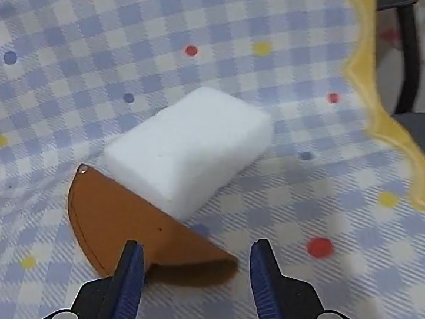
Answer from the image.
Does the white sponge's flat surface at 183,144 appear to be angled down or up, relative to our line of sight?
Up
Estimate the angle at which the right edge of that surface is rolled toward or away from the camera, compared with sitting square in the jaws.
5° toward
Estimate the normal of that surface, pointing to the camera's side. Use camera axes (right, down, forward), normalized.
x=-0.06, y=-0.72, z=-0.69
